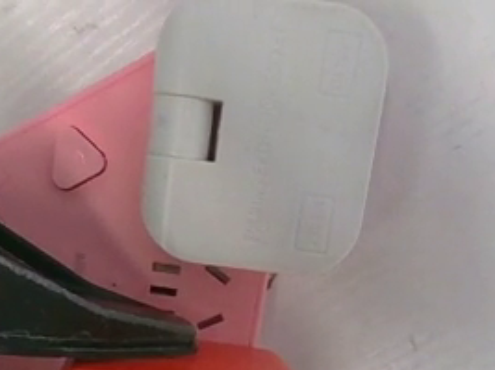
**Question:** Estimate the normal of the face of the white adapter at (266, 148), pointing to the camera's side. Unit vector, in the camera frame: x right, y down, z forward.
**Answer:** (0.03, -0.05, -1.00)

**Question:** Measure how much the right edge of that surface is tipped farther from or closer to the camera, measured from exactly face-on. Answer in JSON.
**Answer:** {"direction": "farther", "degrees": 3}

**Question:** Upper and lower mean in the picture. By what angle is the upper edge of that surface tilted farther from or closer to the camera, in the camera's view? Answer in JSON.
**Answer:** {"direction": "farther", "degrees": 5}

